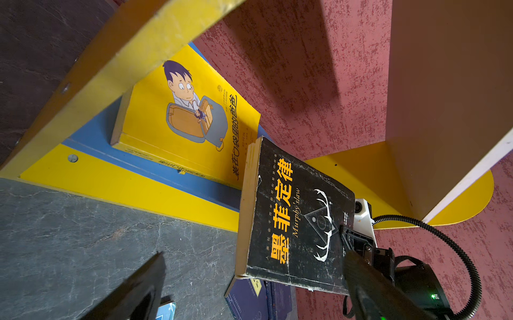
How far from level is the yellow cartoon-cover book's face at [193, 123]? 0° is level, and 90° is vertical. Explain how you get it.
Normal (right, down, forward): (0.83, -0.21, -0.51)
Up: (0.86, -0.23, -0.45)
Result: 4 degrees.
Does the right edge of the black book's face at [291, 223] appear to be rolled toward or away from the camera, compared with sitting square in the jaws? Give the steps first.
Normal (right, down, forward): (0.60, -0.22, -0.77)
Line between the fingertips: (1.00, 0.00, 0.02)
Result: Away from the camera.
